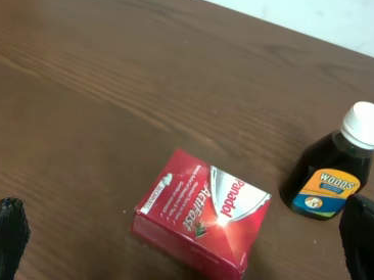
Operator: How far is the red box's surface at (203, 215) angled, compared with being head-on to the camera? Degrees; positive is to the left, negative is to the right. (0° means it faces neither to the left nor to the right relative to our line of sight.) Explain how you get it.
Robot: Normal (right, down, forward): (0.18, -0.64, -0.75)
Result: -14
